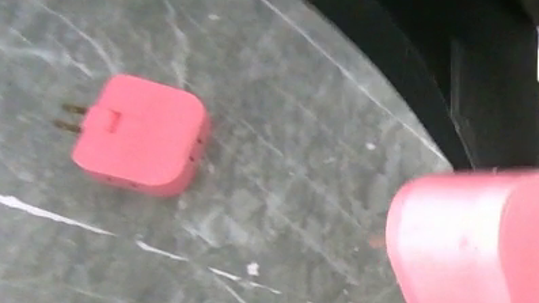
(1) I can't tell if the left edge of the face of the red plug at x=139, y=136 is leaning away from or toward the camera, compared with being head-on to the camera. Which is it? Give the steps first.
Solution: Normal (right, down, forward): (-0.13, -0.50, -0.86)
Result: away from the camera
